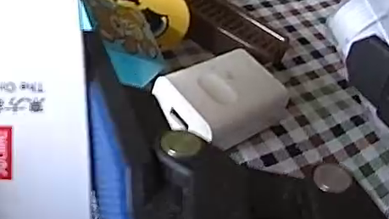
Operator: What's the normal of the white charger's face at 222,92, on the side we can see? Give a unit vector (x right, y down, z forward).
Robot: x=0.27, y=-0.68, z=-0.68
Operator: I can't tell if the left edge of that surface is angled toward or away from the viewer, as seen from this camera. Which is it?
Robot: Toward
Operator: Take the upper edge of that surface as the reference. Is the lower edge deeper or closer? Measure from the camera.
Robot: Closer
